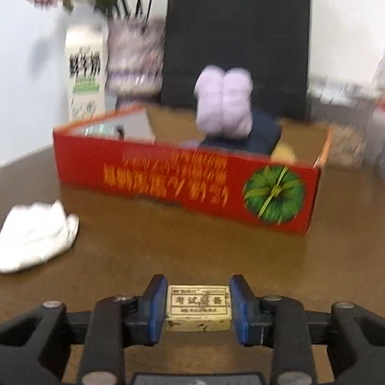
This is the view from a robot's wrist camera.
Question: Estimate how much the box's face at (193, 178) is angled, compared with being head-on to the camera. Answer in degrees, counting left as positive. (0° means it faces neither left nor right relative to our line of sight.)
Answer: 26

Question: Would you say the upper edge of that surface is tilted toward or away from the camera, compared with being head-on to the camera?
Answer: Toward.

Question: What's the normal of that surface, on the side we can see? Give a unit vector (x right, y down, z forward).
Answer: [-0.42, 0.39, -0.82]

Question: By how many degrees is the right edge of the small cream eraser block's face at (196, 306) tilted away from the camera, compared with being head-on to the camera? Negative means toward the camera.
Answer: 4

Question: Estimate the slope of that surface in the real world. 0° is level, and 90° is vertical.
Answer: 8 deg.

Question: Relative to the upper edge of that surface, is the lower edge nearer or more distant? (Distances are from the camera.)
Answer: Nearer.

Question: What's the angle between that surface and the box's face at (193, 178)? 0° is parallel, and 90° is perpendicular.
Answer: 86 deg.

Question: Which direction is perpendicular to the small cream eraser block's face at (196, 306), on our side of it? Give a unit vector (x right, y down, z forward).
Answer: [0.05, -0.86, -0.51]

